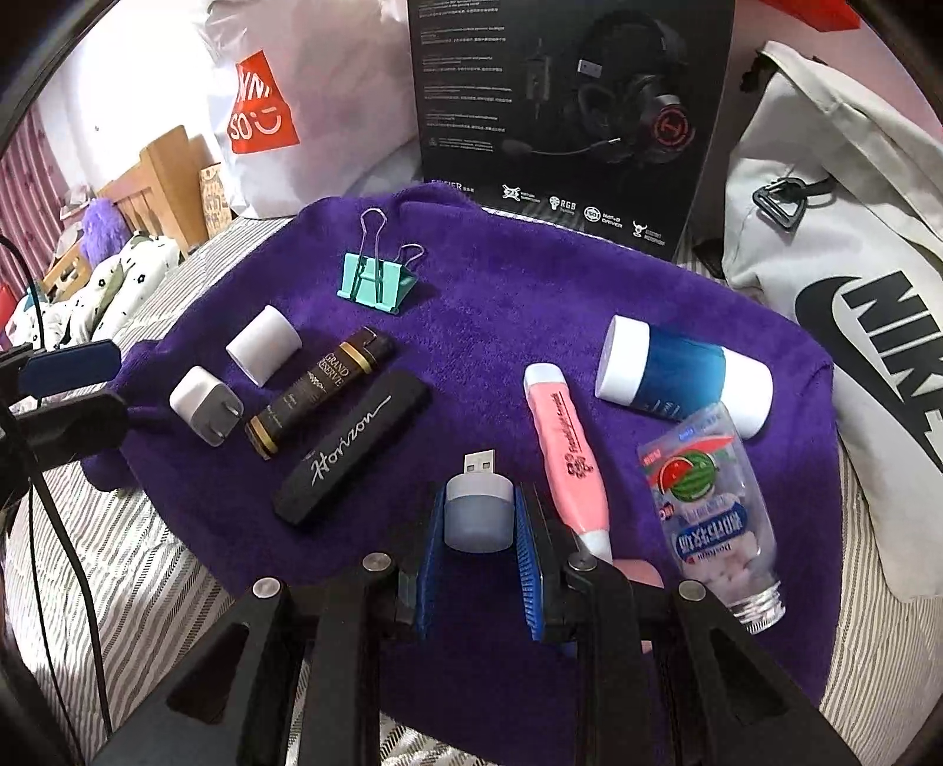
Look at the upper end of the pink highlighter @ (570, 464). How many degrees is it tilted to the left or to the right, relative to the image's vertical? left by 18 degrees
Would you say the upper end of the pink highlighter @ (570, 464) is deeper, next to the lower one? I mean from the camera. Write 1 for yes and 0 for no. 1
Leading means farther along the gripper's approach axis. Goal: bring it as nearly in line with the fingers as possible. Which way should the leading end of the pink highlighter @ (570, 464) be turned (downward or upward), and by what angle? turn it down by 30 degrees
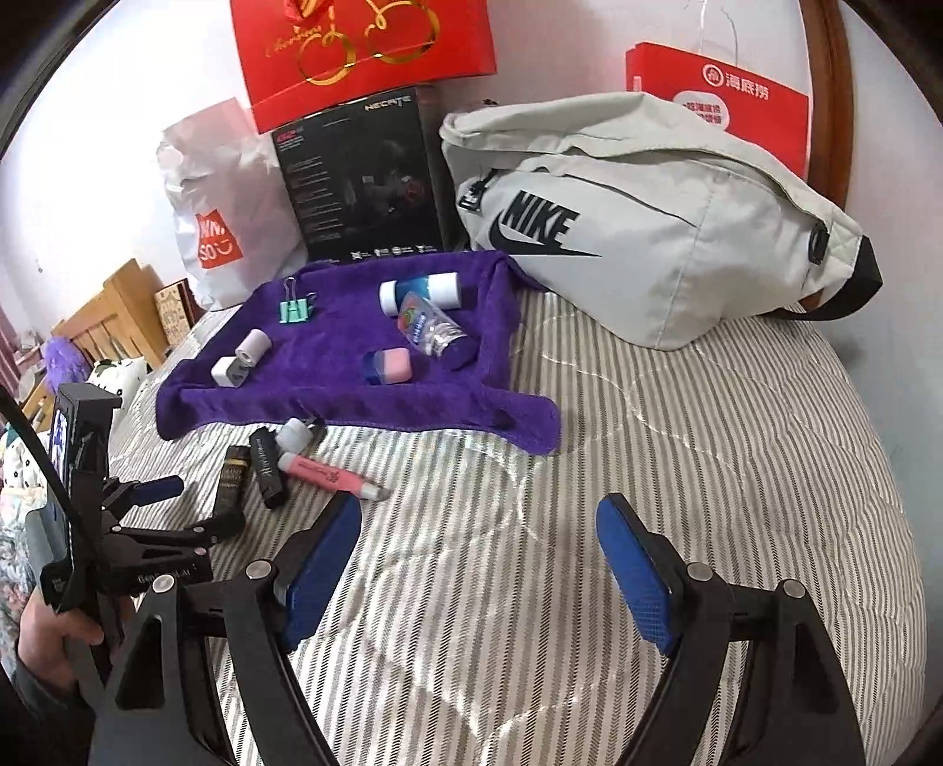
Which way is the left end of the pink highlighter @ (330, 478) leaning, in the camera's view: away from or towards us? away
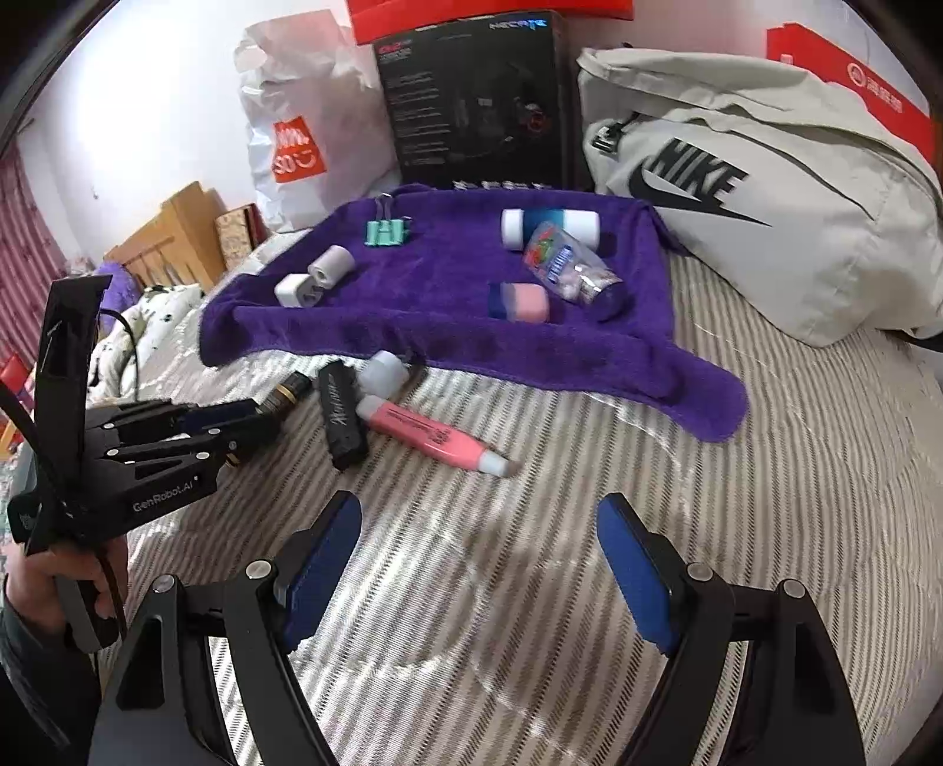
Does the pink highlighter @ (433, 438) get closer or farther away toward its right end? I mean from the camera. closer
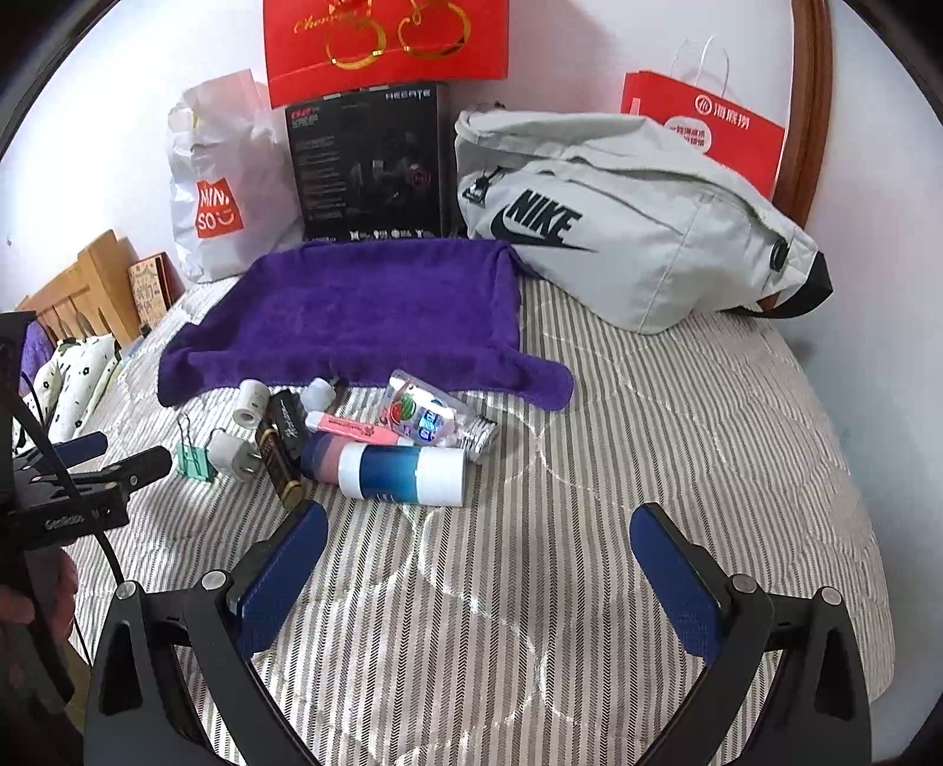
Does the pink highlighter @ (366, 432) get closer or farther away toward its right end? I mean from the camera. closer
